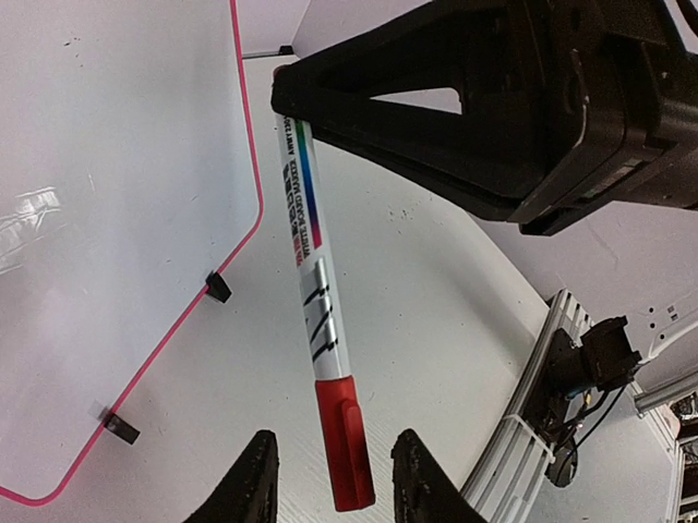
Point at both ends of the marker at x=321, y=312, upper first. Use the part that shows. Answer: x=289, y=114 and x=358, y=509
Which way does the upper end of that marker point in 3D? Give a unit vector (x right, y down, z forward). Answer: x=-0.18, y=-0.96, z=0.20
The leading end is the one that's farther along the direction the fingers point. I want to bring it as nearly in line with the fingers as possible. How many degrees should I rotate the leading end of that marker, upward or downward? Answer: Turn it downward by 52°.
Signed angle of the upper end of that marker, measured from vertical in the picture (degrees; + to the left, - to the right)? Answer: 10
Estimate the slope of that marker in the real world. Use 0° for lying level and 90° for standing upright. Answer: 18°.
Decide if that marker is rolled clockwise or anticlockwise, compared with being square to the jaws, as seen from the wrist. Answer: Anticlockwise.
